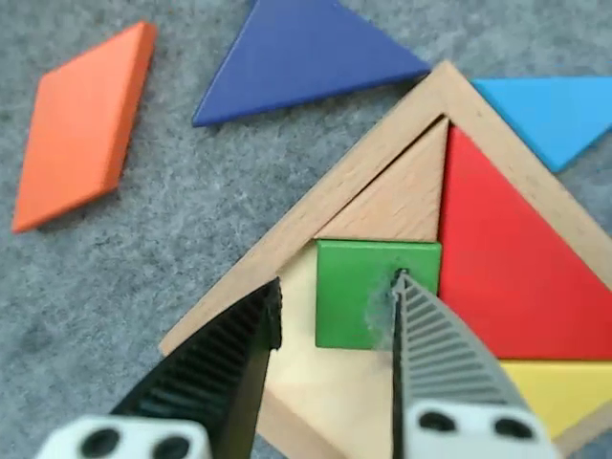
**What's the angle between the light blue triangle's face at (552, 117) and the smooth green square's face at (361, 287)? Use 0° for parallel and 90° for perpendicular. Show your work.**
Normal (right, down, forward): (-0.09, 0.25, -0.96)
Other normal: (-0.08, 0.27, -0.96)
Result: 1°

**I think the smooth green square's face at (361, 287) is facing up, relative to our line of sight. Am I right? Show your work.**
Normal (right, down, forward): (-0.08, 0.27, -0.96)
Result: no

